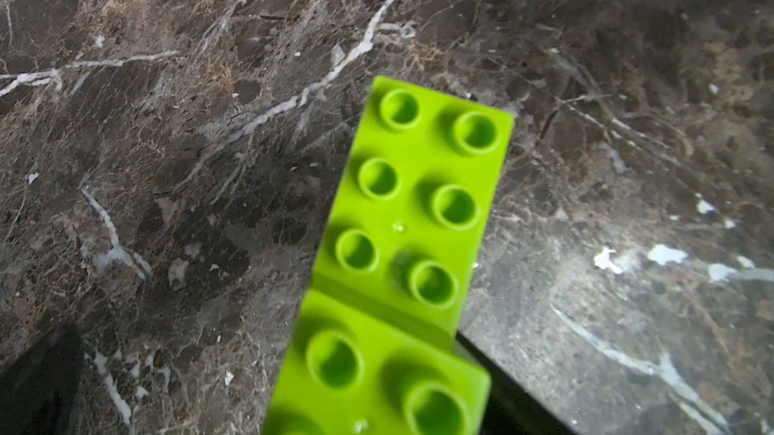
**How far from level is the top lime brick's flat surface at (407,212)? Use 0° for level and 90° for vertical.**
3°

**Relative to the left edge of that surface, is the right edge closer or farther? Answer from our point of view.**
farther

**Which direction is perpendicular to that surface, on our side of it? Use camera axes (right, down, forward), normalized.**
(0.17, -0.08, -0.98)

